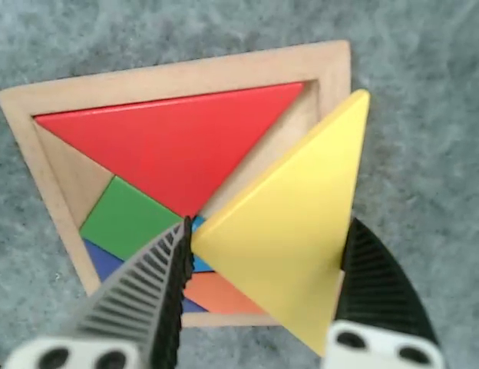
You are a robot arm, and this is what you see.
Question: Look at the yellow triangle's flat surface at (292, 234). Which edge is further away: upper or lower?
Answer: Lower.

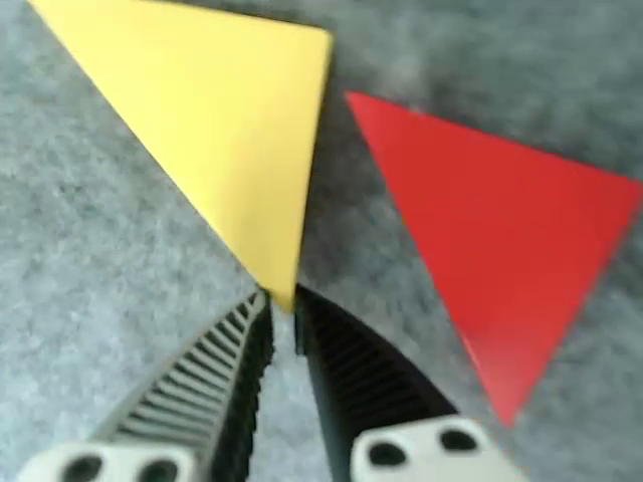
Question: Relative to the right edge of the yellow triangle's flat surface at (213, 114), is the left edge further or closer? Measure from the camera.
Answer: Further.

